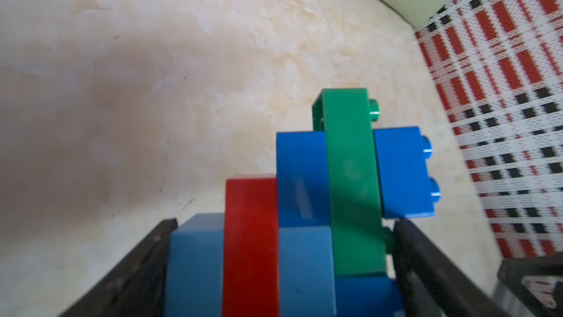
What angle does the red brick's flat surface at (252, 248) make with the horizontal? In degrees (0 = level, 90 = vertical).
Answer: 36°
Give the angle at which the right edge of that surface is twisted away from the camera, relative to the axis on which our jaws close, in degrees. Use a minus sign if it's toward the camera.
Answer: 2
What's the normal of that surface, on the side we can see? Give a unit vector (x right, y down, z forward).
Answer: x=0.02, y=-0.11, z=-0.99
